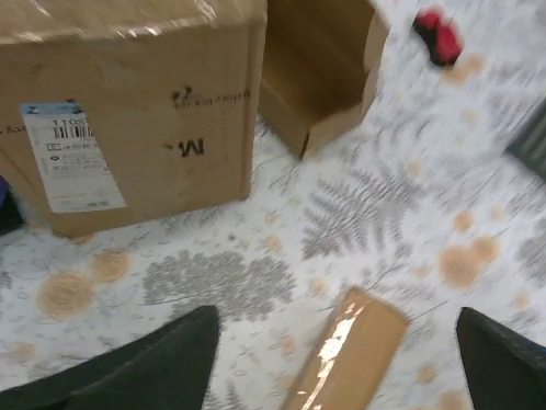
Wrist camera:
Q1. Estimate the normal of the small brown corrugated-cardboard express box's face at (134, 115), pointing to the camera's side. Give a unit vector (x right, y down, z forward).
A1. x=0.30, y=0.88, z=-0.37

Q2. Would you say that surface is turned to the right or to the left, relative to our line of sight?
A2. Right.

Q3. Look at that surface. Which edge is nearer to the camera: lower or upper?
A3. Upper.

